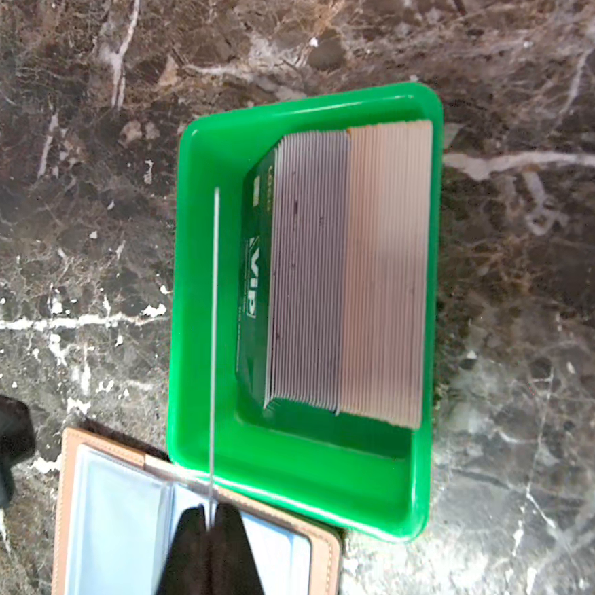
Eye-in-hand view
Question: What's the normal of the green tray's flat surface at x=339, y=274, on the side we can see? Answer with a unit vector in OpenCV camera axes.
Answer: (-0.36, 0.01, -0.93)

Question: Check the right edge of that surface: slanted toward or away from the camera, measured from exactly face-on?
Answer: toward

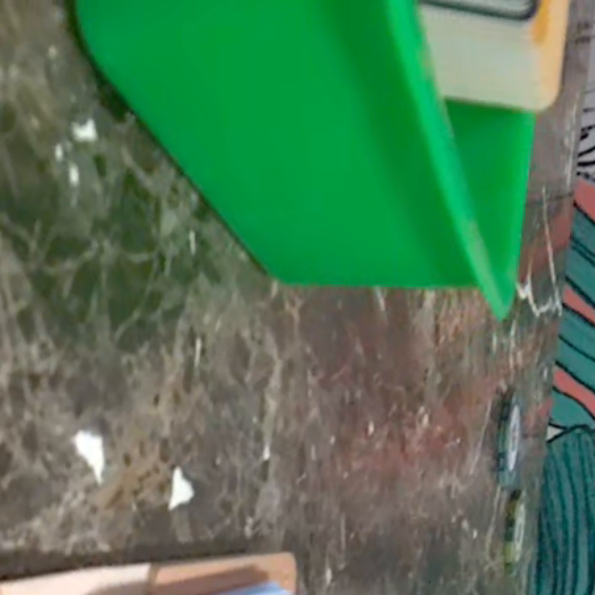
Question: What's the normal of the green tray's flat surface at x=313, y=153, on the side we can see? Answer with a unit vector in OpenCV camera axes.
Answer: (-0.24, 0.93, -0.29)

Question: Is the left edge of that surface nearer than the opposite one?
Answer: no

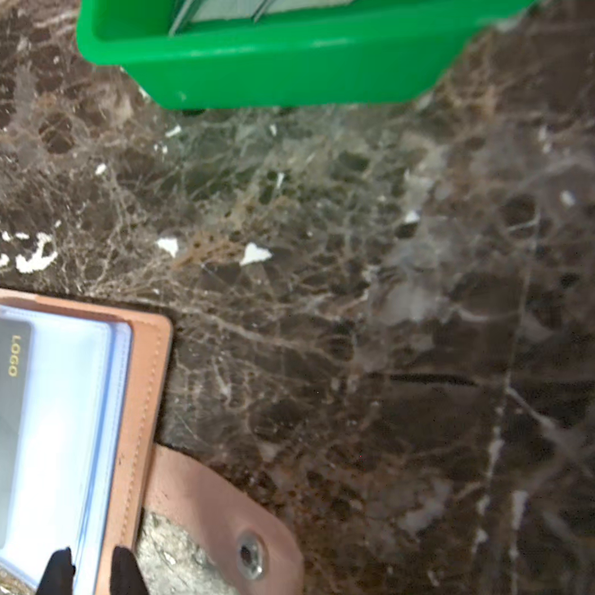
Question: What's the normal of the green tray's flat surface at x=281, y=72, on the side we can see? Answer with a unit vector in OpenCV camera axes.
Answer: (-0.20, 0.98, 0.05)

